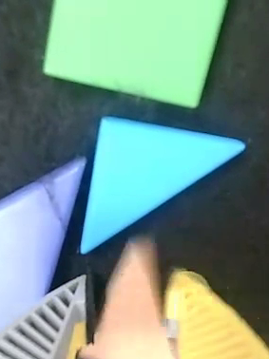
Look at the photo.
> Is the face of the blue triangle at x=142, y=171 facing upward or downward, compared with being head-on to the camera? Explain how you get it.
Normal (right, down, forward): [0.06, 0.25, -0.97]
Result: Downward
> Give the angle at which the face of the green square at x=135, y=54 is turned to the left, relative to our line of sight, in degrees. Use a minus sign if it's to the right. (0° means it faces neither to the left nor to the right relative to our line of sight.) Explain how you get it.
Normal (right, down, forward): [0.05, 0.22, -0.97]
Result: -3
